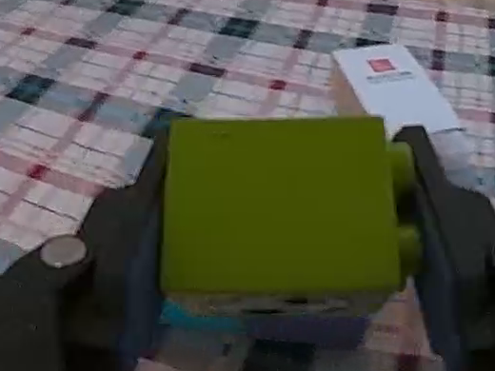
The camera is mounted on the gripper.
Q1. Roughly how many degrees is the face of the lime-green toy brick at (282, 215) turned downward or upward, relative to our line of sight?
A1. Upward by 16°

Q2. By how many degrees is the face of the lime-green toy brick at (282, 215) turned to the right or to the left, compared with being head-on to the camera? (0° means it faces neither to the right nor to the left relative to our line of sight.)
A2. To the left by 3°

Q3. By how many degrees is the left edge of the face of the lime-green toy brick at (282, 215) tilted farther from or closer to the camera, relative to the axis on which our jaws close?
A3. Farther from the camera by 3°

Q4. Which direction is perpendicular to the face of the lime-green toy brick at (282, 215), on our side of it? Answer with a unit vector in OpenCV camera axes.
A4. (-0.11, -0.33, -0.94)

